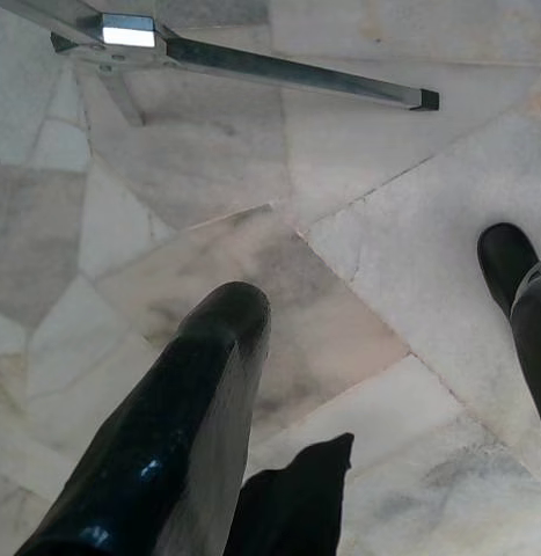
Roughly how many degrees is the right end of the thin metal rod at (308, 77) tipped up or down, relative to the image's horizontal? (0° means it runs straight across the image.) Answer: Down by 11°.
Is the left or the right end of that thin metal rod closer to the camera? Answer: Left.
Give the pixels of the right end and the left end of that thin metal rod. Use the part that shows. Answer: (439, 103) and (165, 49)
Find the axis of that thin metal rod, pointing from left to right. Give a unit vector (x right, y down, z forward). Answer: (0.82, -0.14, 0.56)
